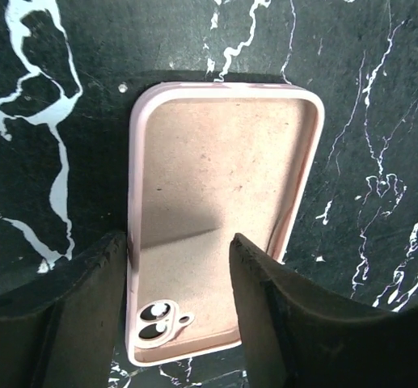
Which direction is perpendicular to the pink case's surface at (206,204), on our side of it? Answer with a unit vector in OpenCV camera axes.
[0.35, 0.52, -0.78]
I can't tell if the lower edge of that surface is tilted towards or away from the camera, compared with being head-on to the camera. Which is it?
Away
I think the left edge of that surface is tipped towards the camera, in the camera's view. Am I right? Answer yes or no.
Yes
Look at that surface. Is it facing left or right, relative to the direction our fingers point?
Right
